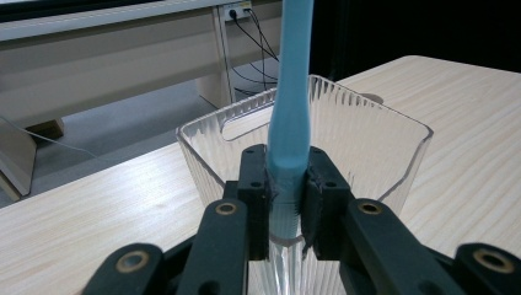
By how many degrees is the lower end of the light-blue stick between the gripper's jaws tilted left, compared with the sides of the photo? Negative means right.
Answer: 4
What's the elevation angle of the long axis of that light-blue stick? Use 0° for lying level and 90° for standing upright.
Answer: 75°
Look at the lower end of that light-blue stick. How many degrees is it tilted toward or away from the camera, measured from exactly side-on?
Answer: away by 18°
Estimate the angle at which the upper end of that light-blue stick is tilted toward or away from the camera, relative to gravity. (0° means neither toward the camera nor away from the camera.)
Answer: away by 14°
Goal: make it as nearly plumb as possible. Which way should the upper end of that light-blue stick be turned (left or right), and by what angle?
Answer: turn it left by 6°
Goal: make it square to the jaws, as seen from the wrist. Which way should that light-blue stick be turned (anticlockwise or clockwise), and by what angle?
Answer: turn it anticlockwise by 2°
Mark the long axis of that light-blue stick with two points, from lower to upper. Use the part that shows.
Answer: (281,238) and (299,0)
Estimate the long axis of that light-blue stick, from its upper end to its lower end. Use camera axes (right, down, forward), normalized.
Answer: (-0.03, 0.94, 0.34)
